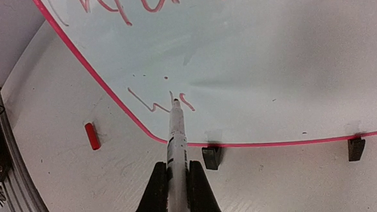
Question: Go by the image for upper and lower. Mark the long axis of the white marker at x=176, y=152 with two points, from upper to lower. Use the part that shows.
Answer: x=177, y=92 and x=176, y=211

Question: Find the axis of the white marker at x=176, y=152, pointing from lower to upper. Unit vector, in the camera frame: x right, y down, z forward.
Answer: (-0.04, -0.54, 0.84)

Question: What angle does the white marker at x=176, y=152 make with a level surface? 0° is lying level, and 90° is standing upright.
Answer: 38°

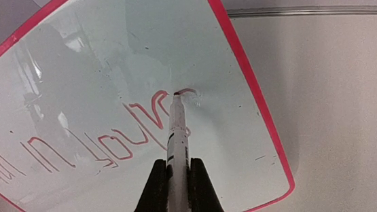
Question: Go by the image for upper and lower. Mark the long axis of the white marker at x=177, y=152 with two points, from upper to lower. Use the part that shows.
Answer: x=177, y=92 and x=179, y=211

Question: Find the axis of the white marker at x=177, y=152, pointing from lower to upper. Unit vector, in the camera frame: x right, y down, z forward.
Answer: (-0.05, -0.45, 0.89)

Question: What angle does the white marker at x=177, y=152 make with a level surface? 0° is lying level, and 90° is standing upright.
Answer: 35°

